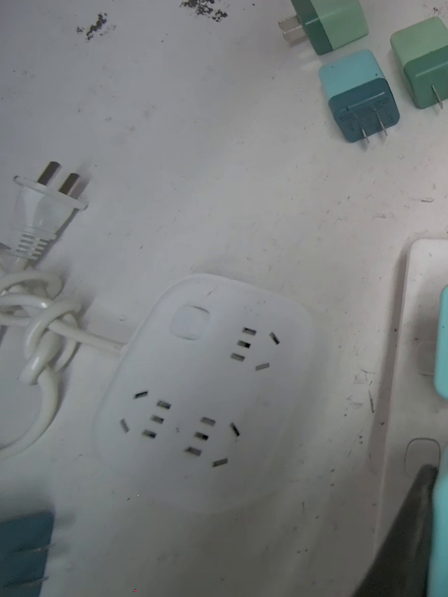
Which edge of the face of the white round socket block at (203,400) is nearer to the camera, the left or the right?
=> Right
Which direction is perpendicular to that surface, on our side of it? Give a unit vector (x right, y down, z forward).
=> (-0.61, -0.28, -0.74)
